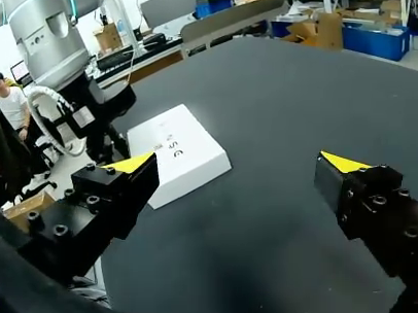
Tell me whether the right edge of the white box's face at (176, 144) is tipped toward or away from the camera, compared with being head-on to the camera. toward the camera
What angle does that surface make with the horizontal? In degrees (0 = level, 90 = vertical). 1 deg
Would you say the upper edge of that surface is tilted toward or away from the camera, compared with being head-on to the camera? away from the camera
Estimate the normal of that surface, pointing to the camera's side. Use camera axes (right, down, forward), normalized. [-0.31, -0.69, -0.66]
